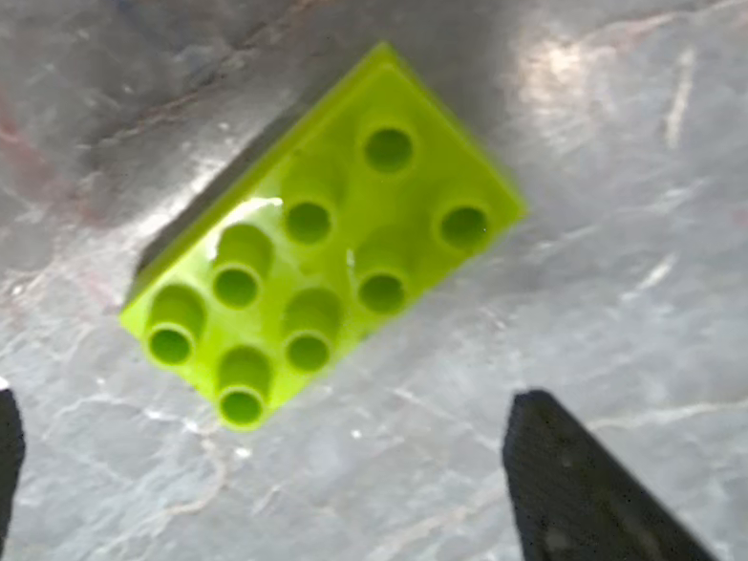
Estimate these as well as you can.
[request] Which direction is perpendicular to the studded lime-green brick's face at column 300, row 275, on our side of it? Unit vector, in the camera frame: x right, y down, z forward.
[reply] [-0.02, 0.56, -0.83]
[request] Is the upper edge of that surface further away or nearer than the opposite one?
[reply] Nearer.
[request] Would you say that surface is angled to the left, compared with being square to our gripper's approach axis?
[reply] Yes.
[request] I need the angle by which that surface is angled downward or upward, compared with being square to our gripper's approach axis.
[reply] Upward by 11°.
